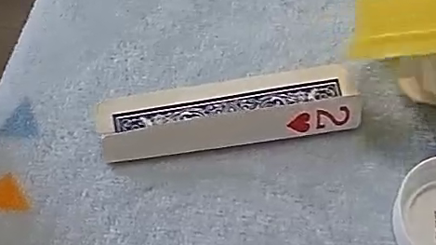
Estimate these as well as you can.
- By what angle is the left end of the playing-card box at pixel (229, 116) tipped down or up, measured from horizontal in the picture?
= Down by 9 deg
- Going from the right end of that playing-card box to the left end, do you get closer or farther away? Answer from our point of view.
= Closer
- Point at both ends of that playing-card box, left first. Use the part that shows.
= (98, 136) and (360, 96)
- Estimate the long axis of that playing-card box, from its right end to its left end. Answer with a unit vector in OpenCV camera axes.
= [-0.98, 0.15, -0.11]
